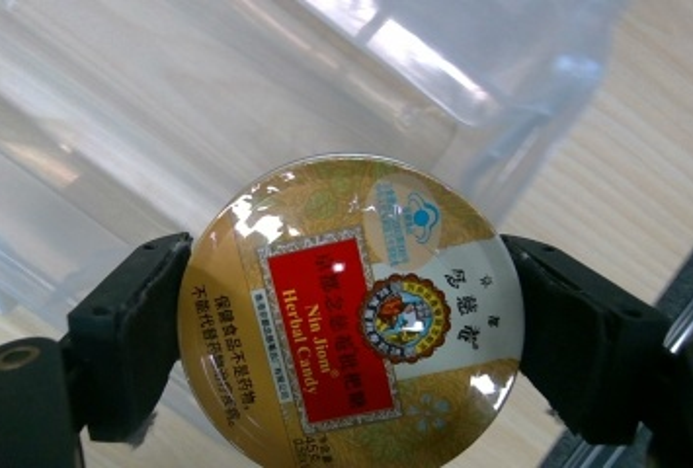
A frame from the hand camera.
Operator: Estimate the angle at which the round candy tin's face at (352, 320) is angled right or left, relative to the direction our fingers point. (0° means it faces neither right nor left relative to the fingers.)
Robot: 0 degrees.
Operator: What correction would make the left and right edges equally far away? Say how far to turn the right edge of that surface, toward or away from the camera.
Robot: Turn it 6 degrees toward the camera.
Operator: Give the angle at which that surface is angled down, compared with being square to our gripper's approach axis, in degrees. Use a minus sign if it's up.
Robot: -15
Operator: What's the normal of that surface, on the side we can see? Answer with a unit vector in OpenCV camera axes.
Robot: [0.10, 0.04, -0.99]
